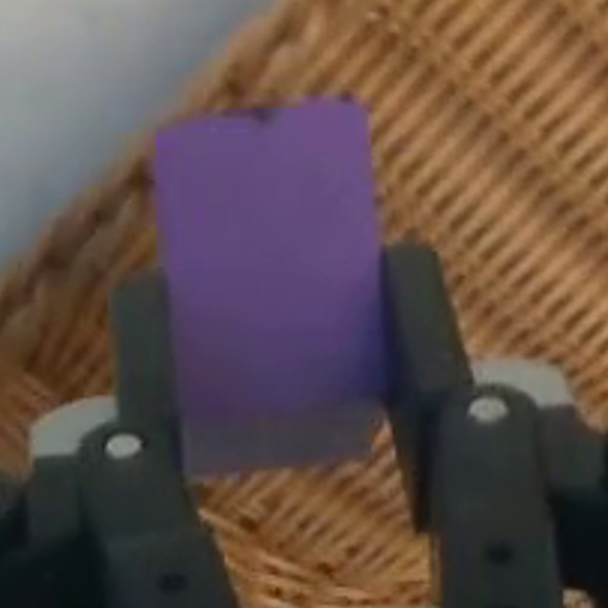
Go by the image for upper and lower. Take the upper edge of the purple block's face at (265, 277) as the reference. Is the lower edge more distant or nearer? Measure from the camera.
nearer
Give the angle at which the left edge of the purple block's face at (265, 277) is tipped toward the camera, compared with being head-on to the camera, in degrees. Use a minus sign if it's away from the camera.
1
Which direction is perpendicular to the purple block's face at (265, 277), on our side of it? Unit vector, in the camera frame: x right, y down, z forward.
x=0.04, y=-0.19, z=-0.98
